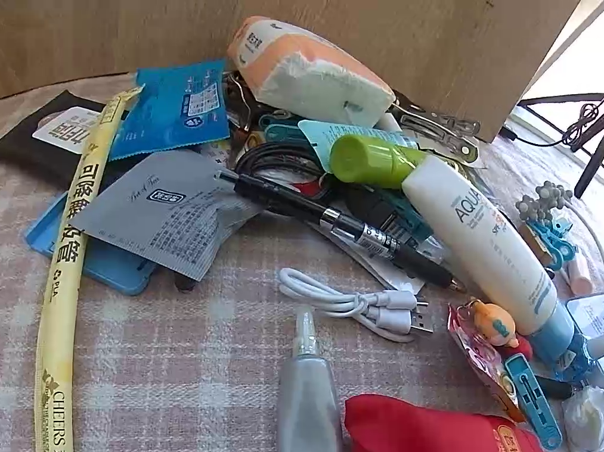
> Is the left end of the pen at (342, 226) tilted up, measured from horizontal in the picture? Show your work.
Ends: left (216, 176); right (462, 290)
Result: Yes
